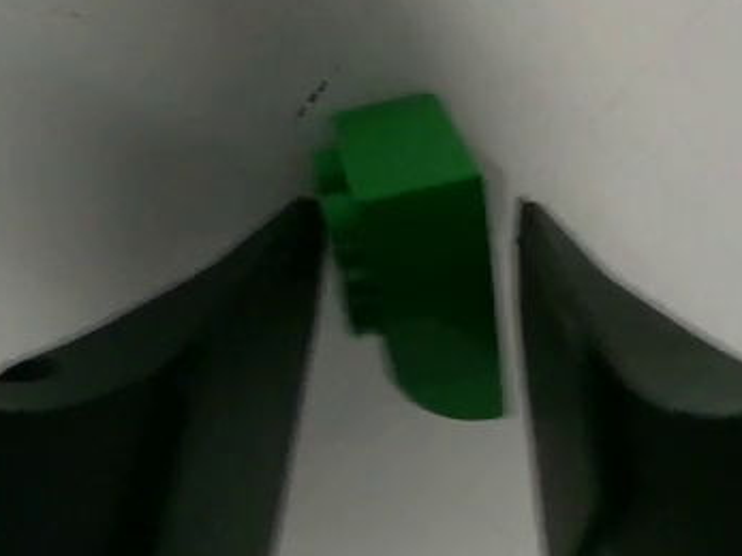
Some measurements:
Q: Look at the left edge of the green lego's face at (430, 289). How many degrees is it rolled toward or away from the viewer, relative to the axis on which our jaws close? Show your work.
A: Normal (right, down, forward): x=0.16, y=0.56, z=-0.81
Line between the fingertips: x=1.00, y=0.02, z=-0.09
Result: 14° toward
